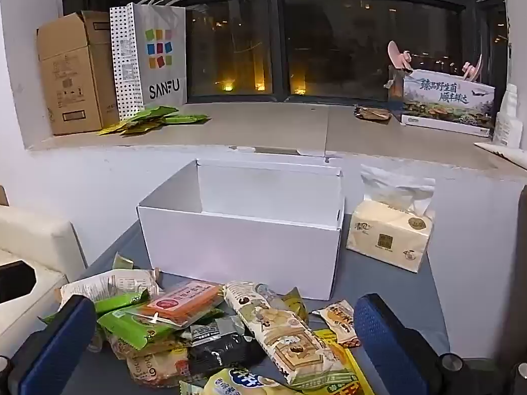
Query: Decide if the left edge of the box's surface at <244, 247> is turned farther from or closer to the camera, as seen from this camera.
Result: Farther from the camera
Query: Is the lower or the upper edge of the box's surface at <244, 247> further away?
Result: The lower edge
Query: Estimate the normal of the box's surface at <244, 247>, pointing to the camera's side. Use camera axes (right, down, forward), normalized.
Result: (-0.24, 0.46, -0.86)
